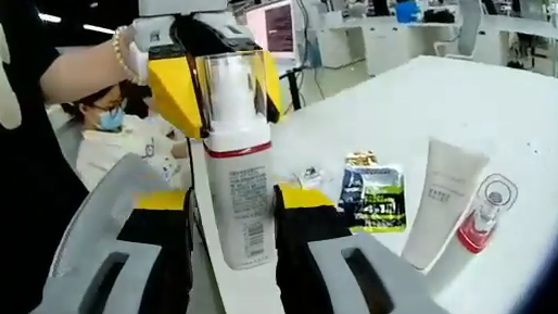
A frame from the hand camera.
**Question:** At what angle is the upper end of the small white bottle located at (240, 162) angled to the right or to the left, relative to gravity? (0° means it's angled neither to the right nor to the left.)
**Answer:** 12 deg right

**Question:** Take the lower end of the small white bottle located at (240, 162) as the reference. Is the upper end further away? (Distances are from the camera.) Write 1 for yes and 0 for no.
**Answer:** 0

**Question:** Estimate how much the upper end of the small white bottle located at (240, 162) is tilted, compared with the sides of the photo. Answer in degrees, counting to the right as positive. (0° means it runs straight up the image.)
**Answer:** -4

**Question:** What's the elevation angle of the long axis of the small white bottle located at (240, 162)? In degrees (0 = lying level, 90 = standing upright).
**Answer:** 74 deg

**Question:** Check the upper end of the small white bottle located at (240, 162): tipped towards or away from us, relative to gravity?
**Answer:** away

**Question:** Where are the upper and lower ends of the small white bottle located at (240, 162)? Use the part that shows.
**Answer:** (232, 53) and (247, 268)

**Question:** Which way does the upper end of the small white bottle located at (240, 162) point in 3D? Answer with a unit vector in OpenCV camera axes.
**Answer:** x=-0.03, y=-0.94, z=-0.34

